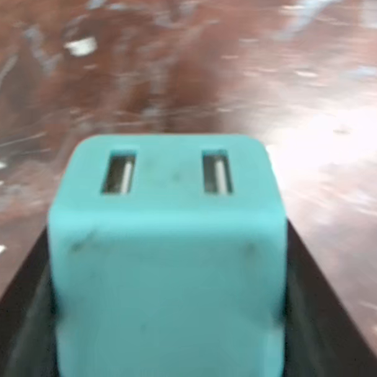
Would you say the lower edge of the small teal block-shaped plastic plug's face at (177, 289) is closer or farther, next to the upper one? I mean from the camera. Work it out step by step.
Normal (right, down, forward): x=0.02, y=0.51, z=-0.86
Result: farther
